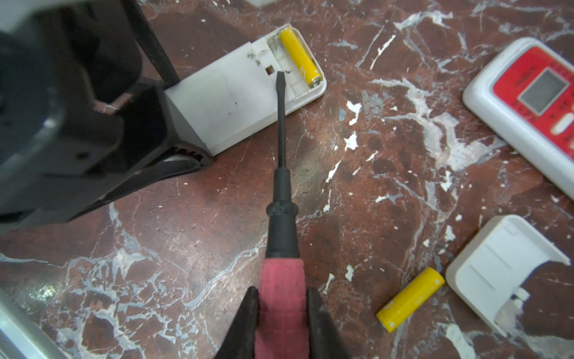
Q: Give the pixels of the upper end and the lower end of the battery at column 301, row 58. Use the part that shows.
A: column 283, row 30 and column 318, row 83
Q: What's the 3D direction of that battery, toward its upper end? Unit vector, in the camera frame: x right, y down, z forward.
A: [-0.49, -0.85, 0.19]
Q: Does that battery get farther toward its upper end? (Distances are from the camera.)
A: yes
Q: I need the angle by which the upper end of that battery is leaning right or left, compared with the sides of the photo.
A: left by 33°
